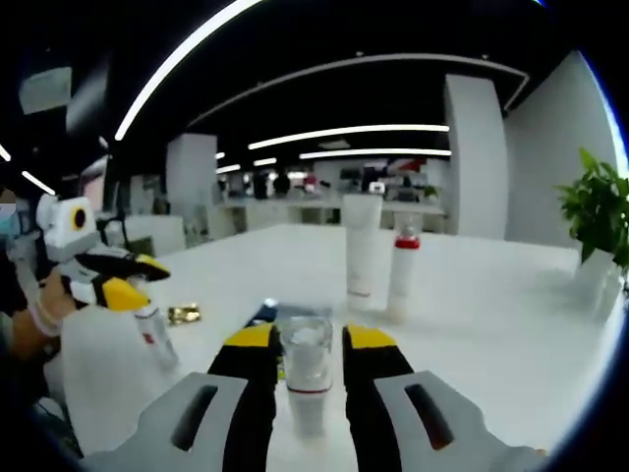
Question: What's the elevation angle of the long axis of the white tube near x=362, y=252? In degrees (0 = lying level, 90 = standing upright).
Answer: 87°

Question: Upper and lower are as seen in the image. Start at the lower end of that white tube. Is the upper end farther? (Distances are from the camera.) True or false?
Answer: false

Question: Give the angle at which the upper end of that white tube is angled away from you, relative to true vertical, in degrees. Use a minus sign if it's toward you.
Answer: 2

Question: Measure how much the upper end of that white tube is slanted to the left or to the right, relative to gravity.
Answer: 2° left

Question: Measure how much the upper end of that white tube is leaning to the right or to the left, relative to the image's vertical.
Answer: 2° right

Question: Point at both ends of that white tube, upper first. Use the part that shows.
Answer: x=362, y=195 and x=359, y=310

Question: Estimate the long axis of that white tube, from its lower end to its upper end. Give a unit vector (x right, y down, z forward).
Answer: x=-0.03, y=-0.98, z=-0.17

